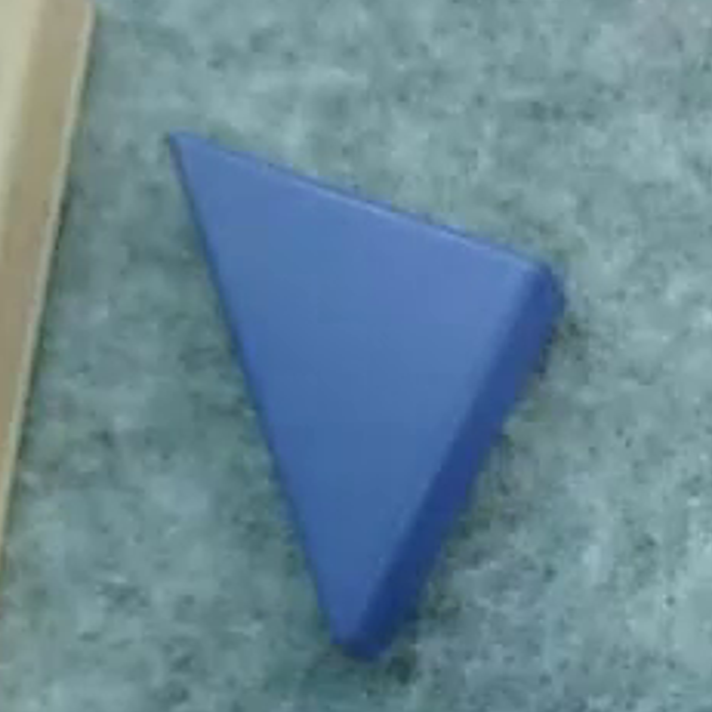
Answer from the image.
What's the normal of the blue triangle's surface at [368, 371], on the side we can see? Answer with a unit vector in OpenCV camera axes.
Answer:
x=-0.42, y=-0.37, z=-0.83
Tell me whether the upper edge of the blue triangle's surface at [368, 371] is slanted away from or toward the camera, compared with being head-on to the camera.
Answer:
Away from the camera.
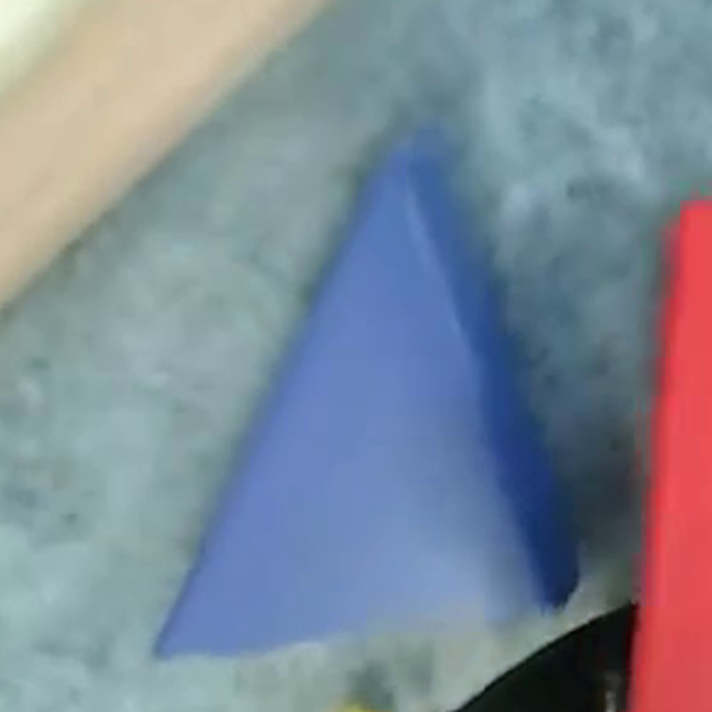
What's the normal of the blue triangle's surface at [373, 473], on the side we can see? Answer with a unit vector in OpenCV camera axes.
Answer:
x=-0.38, y=0.41, z=-0.83
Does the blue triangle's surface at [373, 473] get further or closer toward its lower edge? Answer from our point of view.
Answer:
Further.
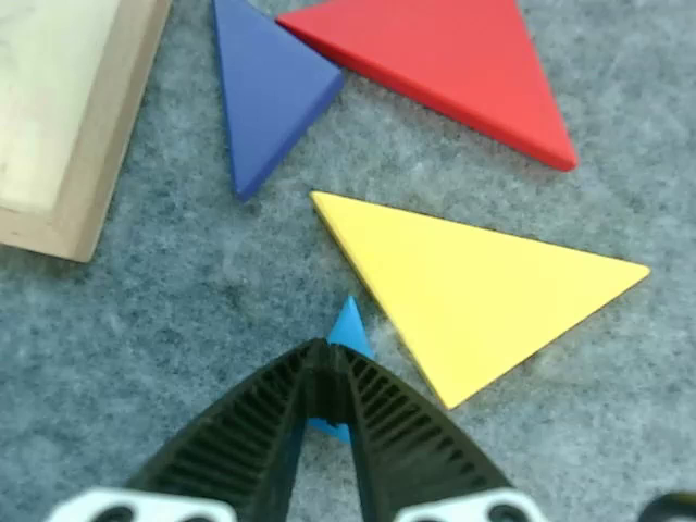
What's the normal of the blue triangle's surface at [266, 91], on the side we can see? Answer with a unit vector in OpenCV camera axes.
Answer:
x=0.01, y=-0.14, z=-0.99
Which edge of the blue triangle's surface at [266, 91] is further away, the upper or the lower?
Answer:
The upper edge.
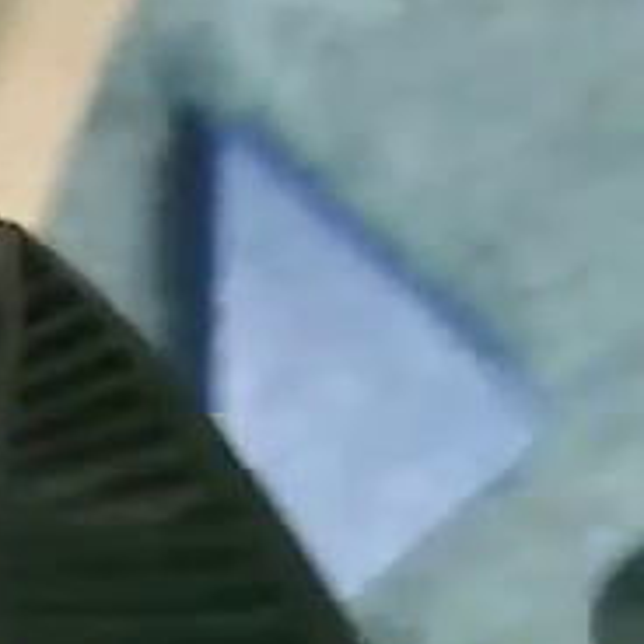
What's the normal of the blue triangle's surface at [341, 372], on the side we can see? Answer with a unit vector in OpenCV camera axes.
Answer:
x=0.33, y=0.45, z=-0.83
